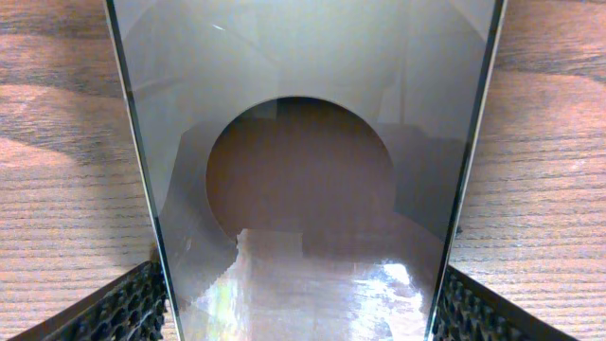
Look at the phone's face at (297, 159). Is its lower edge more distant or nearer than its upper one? More distant.
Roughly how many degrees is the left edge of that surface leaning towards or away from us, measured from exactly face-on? Away by 2 degrees.
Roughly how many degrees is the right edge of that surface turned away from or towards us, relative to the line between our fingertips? 0 degrees.
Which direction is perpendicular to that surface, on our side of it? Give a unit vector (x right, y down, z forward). x=-0.02, y=0.38, z=-0.92
